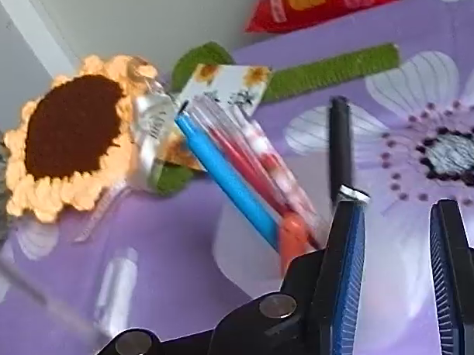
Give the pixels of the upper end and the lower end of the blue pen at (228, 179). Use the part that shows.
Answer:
(176, 111) and (283, 244)
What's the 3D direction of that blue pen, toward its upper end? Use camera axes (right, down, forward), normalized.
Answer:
x=-0.61, y=-0.75, z=-0.28
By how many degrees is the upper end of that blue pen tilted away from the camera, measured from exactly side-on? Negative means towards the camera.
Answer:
-16
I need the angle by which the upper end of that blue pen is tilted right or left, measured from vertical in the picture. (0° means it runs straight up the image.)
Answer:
Left by 39°.
